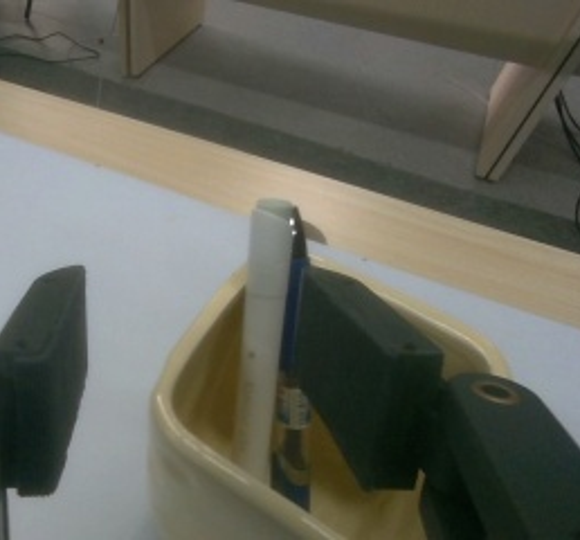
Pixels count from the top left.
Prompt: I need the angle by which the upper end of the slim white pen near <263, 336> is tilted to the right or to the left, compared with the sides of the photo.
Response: 5 deg to the right

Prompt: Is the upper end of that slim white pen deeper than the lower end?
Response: no

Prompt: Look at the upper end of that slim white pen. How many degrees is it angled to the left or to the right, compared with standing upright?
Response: 14 deg to the left

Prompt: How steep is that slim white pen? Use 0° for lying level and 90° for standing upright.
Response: 60 deg

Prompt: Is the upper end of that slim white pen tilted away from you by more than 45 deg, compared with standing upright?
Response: no

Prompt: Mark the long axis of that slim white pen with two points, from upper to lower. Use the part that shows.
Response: <275, 200> and <250, 479>

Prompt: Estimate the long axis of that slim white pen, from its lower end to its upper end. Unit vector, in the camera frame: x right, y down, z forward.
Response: [0.09, -0.94, -0.33]

